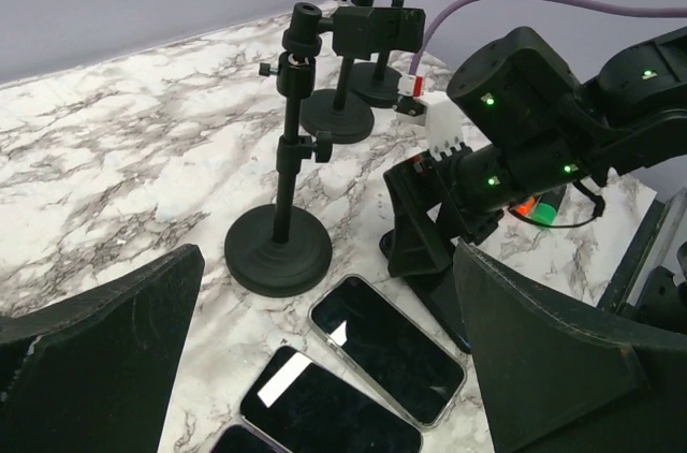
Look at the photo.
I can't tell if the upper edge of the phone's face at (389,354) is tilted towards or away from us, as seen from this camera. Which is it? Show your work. Normal (right, down, forward): (0.18, -0.60, -0.78)
Result: Away from us.
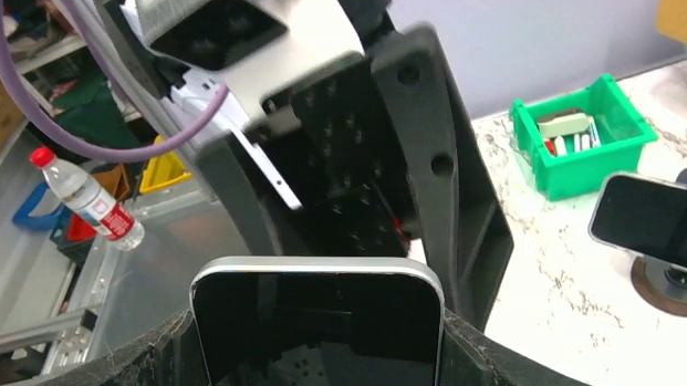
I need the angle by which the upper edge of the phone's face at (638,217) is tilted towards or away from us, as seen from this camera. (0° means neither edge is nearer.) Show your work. Normal (right, down, forward): (-0.72, 0.14, -0.68)
Result: 10° towards us.
